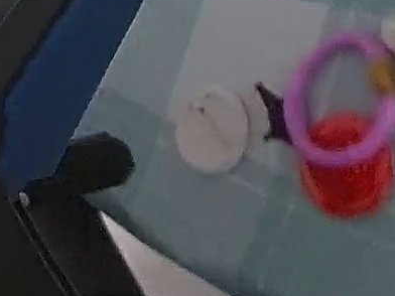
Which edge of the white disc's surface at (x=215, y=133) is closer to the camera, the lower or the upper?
lower
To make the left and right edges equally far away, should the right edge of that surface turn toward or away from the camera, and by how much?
turn it away from the camera by 42 degrees
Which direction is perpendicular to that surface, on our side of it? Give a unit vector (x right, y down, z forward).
(-0.68, -0.12, -0.72)
